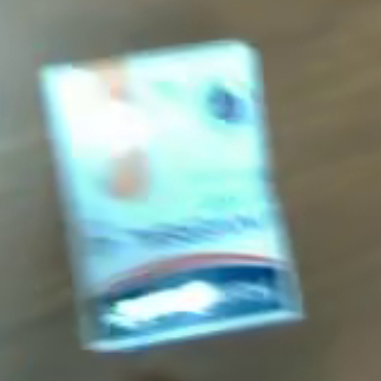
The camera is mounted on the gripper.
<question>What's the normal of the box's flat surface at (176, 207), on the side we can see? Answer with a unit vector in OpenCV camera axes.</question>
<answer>x=0.13, y=0.02, z=-0.99</answer>
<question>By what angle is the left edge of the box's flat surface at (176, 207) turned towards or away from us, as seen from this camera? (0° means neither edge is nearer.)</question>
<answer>towards us by 7 deg</answer>
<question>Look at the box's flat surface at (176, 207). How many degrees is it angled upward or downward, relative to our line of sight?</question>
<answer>downward by 2 deg</answer>
